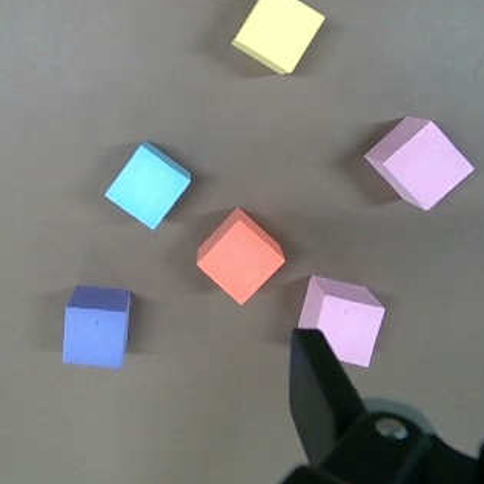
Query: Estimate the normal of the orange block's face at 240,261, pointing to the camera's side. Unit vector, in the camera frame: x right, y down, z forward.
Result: x=0.06, y=0.26, z=-0.96
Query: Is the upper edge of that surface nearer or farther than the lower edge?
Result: nearer
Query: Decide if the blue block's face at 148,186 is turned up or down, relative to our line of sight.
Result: down
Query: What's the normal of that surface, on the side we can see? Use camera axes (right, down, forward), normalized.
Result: x=0.09, y=0.25, z=-0.97
